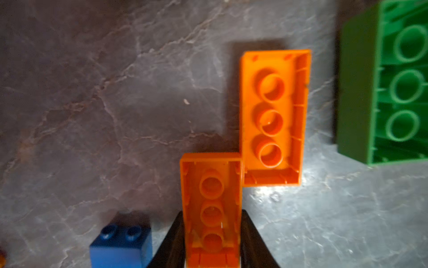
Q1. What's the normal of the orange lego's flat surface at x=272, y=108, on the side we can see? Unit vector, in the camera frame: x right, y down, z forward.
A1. x=0.01, y=0.18, z=-0.98

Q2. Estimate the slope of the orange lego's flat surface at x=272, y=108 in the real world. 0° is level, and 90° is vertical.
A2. 2 degrees.

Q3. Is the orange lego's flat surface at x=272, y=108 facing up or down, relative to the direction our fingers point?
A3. Up.

